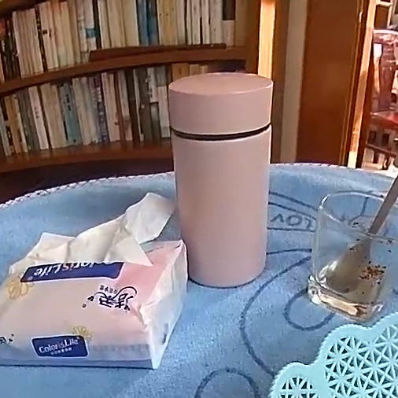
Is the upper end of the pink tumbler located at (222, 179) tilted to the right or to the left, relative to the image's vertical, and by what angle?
Left by 2 deg
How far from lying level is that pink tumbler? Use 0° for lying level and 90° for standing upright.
87 deg
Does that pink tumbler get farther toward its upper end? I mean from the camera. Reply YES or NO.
NO
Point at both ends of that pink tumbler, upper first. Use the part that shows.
(218, 72) and (228, 287)
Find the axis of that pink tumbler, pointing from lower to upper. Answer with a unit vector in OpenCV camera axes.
(-0.09, -0.86, -0.50)
